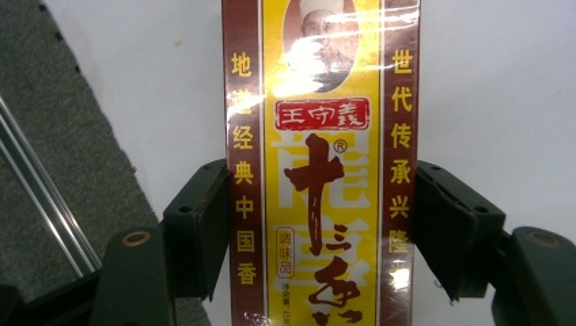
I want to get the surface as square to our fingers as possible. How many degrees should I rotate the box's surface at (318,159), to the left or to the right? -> Turn it 4 deg right.
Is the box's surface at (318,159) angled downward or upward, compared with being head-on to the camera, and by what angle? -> 4 deg down.
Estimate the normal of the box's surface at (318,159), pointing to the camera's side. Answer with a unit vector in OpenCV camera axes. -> x=-0.06, y=0.09, z=-0.99
